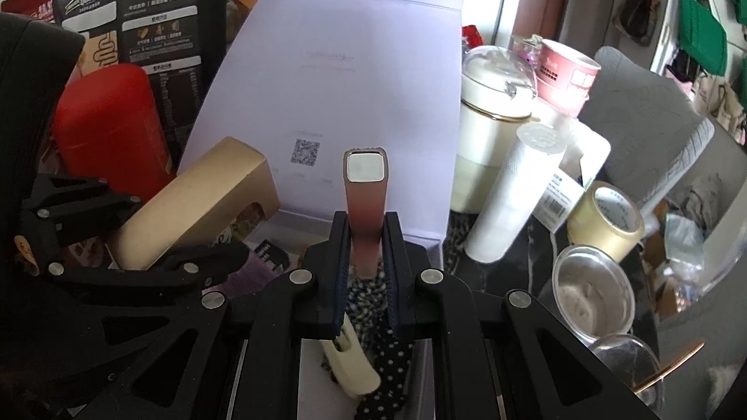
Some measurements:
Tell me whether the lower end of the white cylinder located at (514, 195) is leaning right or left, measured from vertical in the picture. Left.
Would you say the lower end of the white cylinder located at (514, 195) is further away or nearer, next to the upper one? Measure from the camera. Further away.
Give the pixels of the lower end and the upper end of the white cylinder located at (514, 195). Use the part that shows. (475, 261) and (547, 126)
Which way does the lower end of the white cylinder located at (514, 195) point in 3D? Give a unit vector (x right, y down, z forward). [-0.11, 0.68, 0.73]
